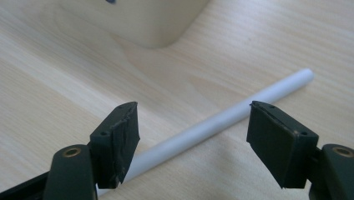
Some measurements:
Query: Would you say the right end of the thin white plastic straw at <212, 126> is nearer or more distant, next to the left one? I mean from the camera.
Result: more distant
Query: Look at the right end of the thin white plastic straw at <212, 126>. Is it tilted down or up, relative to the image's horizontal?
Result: up
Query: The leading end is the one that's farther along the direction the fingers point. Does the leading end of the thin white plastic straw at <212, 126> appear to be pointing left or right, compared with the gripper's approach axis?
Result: right
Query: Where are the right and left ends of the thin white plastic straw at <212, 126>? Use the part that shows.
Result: <311, 71> and <122, 174>
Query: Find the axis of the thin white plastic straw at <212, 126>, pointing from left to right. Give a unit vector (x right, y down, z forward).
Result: [0.88, -0.43, 0.21]
